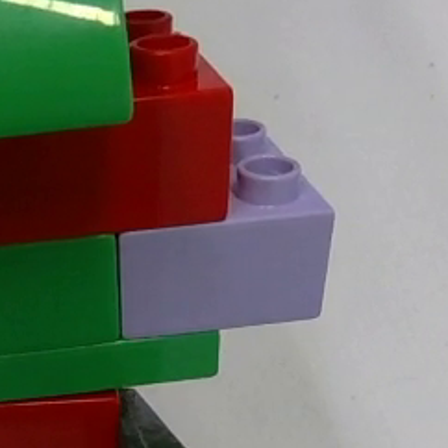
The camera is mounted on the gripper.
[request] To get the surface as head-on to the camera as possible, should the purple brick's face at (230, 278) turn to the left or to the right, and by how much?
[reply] turn it left by 16°
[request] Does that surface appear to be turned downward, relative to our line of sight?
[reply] yes
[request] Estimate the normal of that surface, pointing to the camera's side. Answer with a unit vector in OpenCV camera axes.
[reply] x=0.23, y=0.46, z=-0.86
